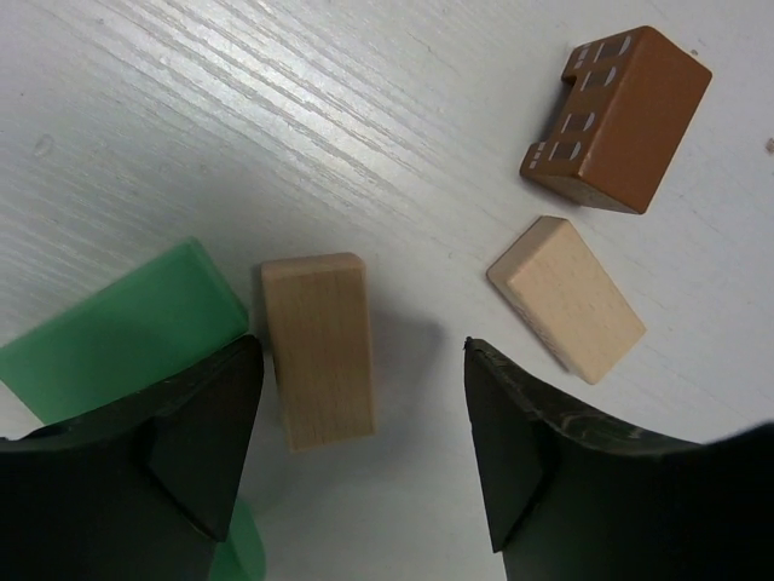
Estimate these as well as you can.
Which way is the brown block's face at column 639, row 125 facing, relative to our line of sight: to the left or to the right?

To the right

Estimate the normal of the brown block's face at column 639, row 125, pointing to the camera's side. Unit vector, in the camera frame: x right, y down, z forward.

[0.26, 0.27, -0.93]

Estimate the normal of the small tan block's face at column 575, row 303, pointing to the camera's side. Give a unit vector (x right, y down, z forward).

[0.27, 0.25, -0.93]

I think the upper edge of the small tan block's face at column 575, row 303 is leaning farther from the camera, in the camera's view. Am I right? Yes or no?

No

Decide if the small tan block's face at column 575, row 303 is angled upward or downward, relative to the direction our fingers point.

Upward

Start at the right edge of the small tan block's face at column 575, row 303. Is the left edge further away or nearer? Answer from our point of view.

Nearer

